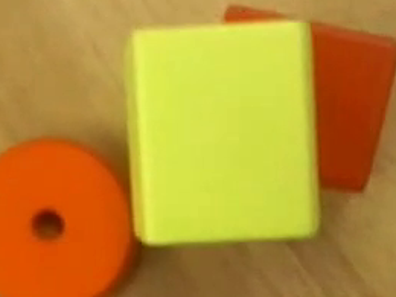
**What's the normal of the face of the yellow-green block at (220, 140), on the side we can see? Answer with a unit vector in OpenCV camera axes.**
[-0.05, 0.00, -1.00]

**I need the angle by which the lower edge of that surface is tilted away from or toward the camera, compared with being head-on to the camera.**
0 deg.

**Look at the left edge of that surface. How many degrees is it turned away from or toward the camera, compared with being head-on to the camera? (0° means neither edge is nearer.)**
2 deg away.

